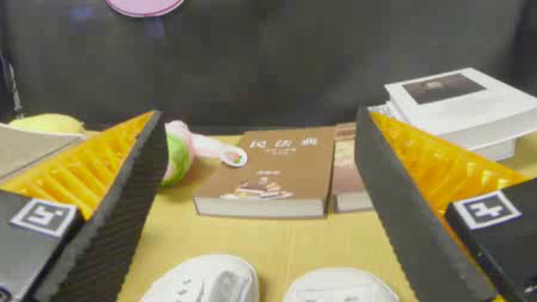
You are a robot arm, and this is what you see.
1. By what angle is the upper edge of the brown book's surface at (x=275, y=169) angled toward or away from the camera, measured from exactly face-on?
away by 60°
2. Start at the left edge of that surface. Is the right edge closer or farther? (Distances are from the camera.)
closer
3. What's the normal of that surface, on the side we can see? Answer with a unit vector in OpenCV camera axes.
[-0.13, -0.88, -0.45]
